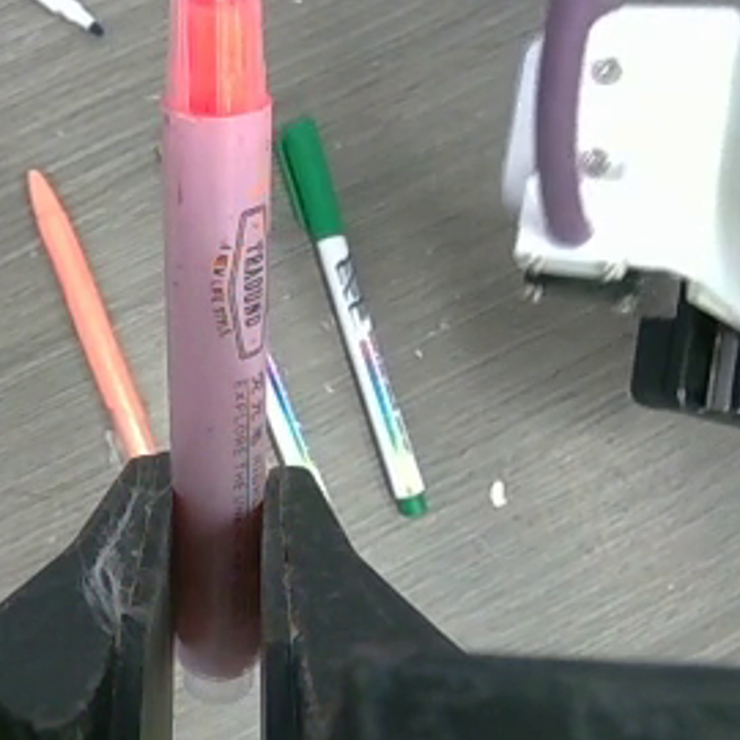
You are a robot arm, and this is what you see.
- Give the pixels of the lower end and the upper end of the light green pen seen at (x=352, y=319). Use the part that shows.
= (x=414, y=516) and (x=290, y=122)
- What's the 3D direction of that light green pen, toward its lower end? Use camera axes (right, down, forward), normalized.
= [0.30, 0.95, 0.05]
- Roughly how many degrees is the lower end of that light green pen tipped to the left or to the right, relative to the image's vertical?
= Right by 17 deg.
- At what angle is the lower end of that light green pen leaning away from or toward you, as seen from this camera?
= 0 deg.
